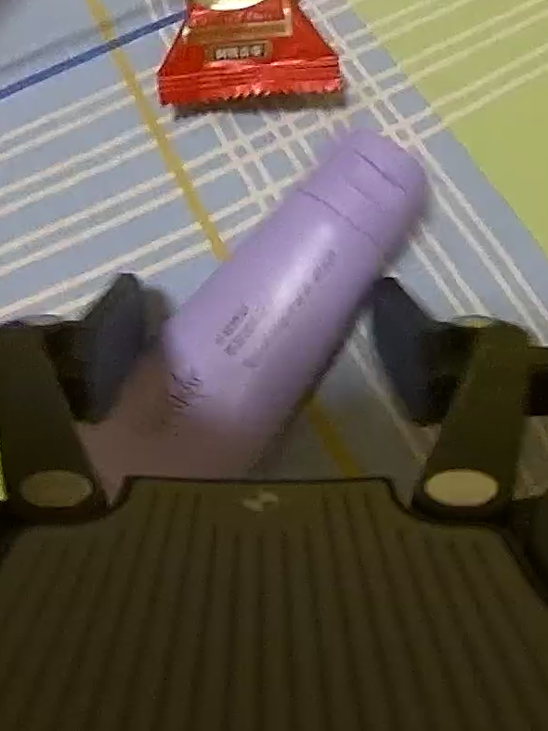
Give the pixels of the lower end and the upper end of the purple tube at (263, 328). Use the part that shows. (119, 501) and (400, 148)
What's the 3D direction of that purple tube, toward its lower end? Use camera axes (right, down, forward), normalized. [-0.60, 0.79, -0.12]
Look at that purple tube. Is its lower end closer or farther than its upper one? Closer
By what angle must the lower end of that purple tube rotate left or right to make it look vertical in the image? Turn it right by 38 degrees
